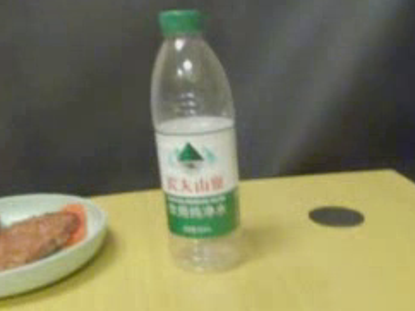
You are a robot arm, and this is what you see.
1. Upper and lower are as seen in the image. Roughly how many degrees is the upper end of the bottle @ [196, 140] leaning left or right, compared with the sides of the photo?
left by 5°
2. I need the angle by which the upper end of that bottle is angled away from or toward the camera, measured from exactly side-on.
toward by 5°
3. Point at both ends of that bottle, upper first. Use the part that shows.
[182, 9] and [205, 271]
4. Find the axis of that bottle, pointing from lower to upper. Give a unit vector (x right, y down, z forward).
[-0.06, -0.99, -0.11]
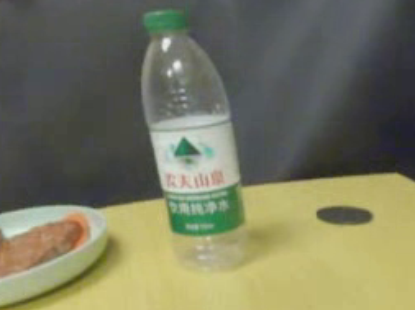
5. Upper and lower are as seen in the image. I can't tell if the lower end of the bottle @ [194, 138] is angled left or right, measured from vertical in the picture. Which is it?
right
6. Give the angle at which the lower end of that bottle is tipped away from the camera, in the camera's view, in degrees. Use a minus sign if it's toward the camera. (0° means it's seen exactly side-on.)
1
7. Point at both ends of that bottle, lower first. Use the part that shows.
[216, 269] and [163, 10]
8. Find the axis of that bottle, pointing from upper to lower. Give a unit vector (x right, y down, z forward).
[0.14, 0.99, 0.06]
